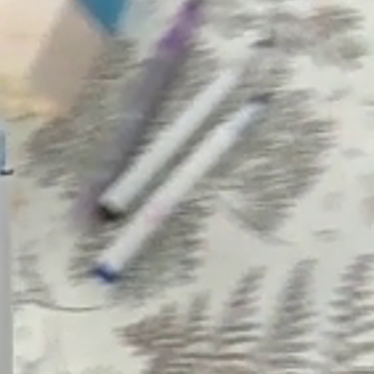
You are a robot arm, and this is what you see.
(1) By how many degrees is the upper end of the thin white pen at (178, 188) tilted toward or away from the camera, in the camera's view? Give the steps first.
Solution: Ends: upper (264, 94); lower (95, 278)
Axis, lower to upper (right, down, forward): x=0.67, y=-0.73, z=0.13
Result: away from the camera by 7 degrees
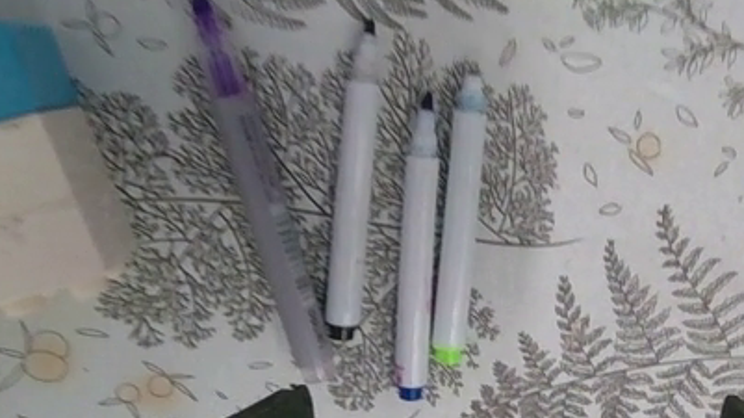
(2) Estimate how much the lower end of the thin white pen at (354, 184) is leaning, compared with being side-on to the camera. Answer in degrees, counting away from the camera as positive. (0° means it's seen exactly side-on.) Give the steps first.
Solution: Ends: lower (340, 340); upper (369, 20)
Axis, upper to lower (right, down, forward): x=-0.11, y=0.98, z=0.15
Result: 7
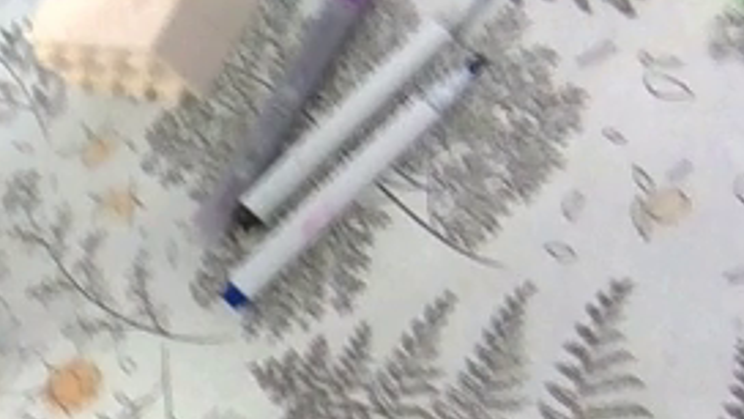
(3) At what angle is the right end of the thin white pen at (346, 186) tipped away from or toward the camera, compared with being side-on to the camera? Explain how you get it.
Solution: Ends: right (481, 57); left (226, 301)
Axis, left to right (right, down, forward): x=0.69, y=-0.72, z=0.12
Result: away from the camera by 7 degrees
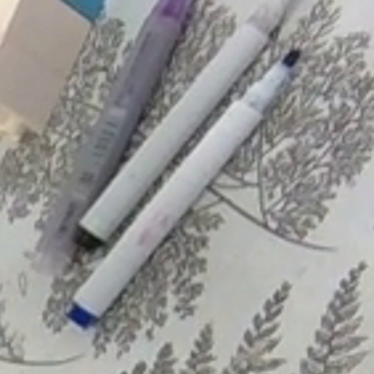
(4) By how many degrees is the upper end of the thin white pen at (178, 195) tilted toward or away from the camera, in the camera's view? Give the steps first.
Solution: Ends: upper (298, 53); lower (72, 322)
Axis, lower to upper (right, down, forward): x=0.60, y=-0.80, z=0.07
Result: away from the camera by 3 degrees
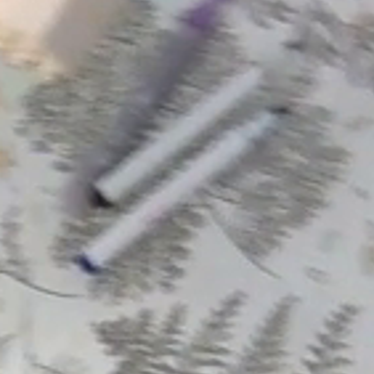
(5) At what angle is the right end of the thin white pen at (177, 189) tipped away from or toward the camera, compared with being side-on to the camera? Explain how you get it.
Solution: Ends: right (282, 106); left (80, 266)
Axis, left to right (right, down, forward): x=0.79, y=-0.62, z=0.03
Result: away from the camera by 2 degrees
